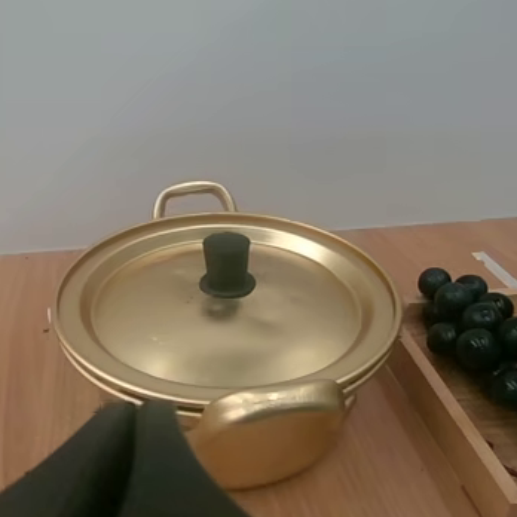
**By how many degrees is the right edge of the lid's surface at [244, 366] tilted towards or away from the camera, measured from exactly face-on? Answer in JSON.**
{"direction": "away", "degrees": 3}

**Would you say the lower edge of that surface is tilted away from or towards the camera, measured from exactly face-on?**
Towards.

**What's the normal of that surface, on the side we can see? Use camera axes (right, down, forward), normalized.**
(0.04, -0.86, -0.50)

